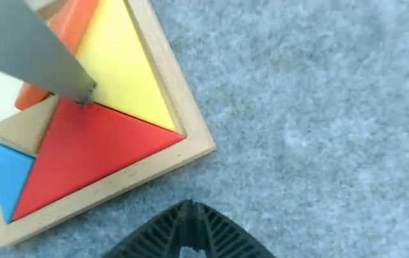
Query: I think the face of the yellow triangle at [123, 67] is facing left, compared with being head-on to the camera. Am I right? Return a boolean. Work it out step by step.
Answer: Normal (right, down, forward): x=-0.17, y=-0.21, z=-0.96
Result: True
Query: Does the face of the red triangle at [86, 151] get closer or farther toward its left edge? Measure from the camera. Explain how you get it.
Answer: Normal (right, down, forward): x=-0.17, y=-0.20, z=-0.96
Result: Farther
